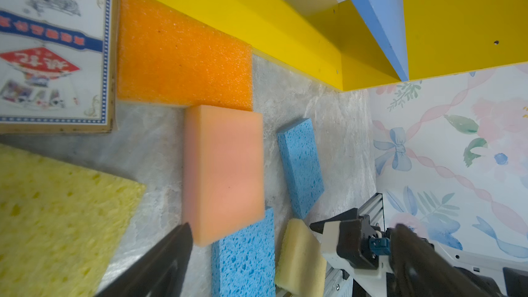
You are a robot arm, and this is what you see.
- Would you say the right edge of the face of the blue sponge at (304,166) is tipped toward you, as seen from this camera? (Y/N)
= N
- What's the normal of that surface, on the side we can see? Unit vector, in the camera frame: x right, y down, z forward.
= [0.72, 0.02, -0.69]
